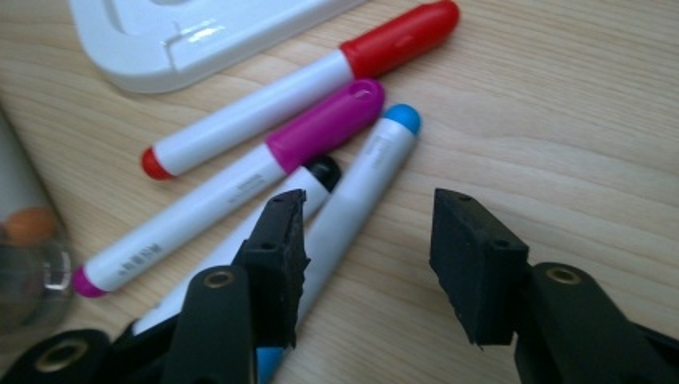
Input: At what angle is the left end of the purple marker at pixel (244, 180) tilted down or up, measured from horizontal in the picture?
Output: Down by 33°.
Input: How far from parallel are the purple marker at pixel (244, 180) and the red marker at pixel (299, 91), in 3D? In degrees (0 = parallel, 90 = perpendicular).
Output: 8°.
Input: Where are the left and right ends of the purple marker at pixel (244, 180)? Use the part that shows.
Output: (77, 290) and (383, 89)
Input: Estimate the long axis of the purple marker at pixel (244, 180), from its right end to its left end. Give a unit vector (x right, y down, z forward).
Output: [-0.84, 0.55, 0.01]
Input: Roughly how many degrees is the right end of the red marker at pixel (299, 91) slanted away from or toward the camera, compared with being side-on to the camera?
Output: Toward the camera by 3°.
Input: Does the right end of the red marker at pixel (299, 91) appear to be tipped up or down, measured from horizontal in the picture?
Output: Up.
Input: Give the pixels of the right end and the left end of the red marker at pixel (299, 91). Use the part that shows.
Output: (458, 10) and (145, 171)
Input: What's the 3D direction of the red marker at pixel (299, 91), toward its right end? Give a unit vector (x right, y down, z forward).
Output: [0.90, -0.44, -0.07]
